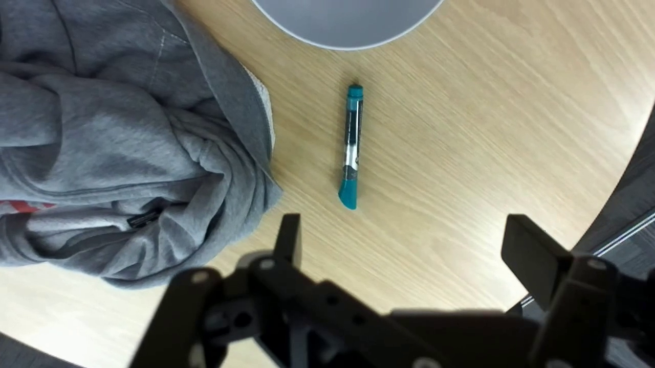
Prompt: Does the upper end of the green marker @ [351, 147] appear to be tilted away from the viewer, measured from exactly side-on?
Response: Nope

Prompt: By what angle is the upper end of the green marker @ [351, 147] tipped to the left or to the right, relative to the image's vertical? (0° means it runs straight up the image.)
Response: 4° right

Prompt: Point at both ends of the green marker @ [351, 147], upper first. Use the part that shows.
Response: [356, 84] and [347, 209]

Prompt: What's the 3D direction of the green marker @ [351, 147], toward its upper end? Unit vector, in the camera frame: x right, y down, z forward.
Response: x=0.03, y=-0.87, z=-0.49

